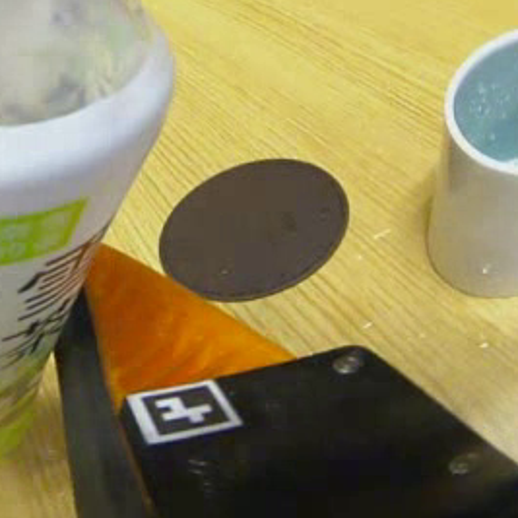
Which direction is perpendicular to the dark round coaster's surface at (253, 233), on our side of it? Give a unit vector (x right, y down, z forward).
x=-0.16, y=-0.49, z=-0.85
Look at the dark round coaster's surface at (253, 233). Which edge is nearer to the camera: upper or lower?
Lower
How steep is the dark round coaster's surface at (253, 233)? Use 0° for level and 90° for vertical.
0°
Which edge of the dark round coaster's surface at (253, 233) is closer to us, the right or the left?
Right
